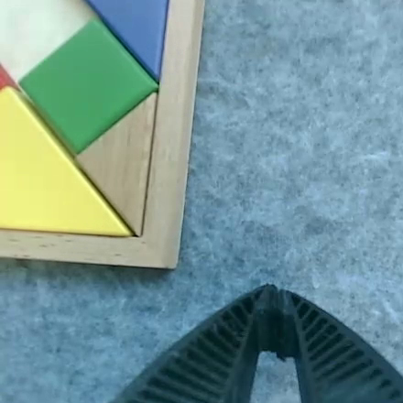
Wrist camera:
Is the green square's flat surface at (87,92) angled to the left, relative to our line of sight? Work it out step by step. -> Normal (right, down, forward): (-0.27, -0.17, -0.95)
Result: yep
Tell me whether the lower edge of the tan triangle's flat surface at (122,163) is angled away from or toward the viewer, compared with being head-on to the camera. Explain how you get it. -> Normal (right, down, forward): (-0.25, -0.16, -0.95)
Result: toward the viewer
